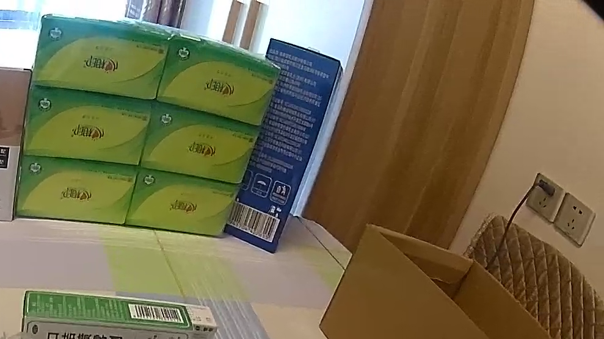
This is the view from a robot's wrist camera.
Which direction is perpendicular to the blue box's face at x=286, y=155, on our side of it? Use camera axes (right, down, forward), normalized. (-0.03, 0.16, -0.99)
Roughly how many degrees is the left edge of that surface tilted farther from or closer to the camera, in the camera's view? 4° farther
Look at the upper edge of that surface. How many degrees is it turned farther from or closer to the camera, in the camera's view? 8° closer
